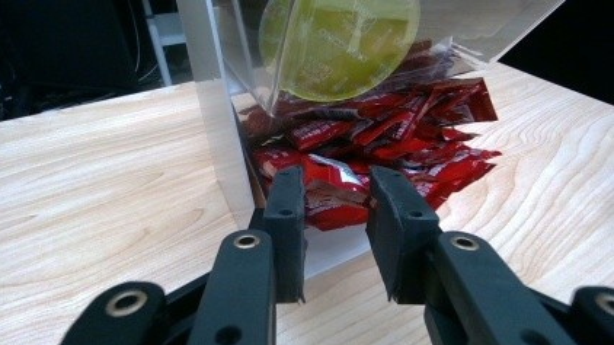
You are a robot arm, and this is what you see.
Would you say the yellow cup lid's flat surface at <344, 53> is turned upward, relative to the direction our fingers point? Nope.
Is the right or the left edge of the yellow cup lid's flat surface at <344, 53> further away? Right.
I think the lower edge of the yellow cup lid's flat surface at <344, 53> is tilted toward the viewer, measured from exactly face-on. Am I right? Nope.
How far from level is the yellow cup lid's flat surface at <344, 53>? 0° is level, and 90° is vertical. 73 degrees.
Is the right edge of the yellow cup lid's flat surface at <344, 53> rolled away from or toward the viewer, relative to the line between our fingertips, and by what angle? Away by 16 degrees.
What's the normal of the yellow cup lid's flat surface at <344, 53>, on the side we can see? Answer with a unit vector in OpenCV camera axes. x=0.28, y=0.83, z=-0.49
